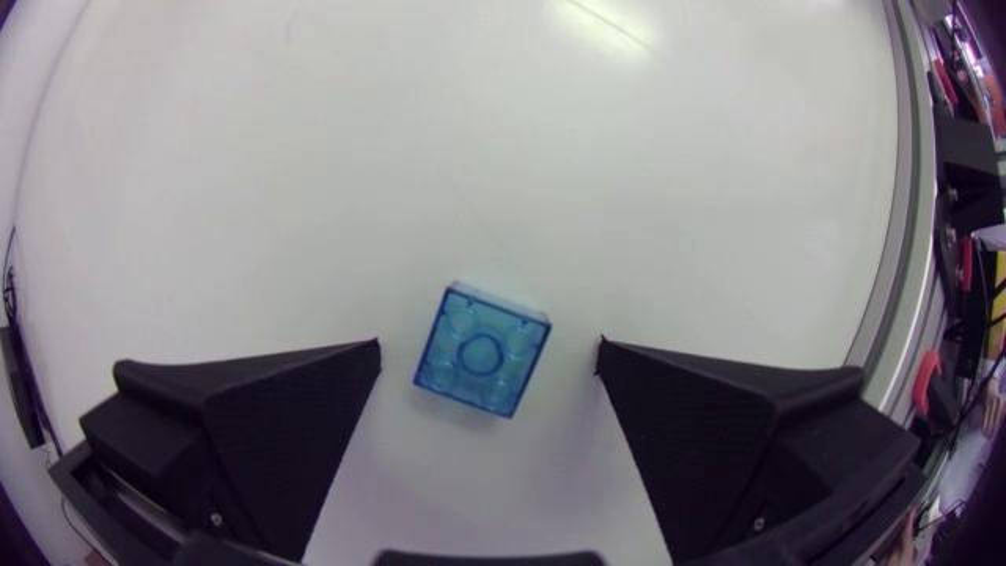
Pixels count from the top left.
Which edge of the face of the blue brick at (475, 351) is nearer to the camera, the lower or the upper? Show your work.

Normal (right, down, forward): [0.04, 0.11, -0.99]
Result: the upper edge

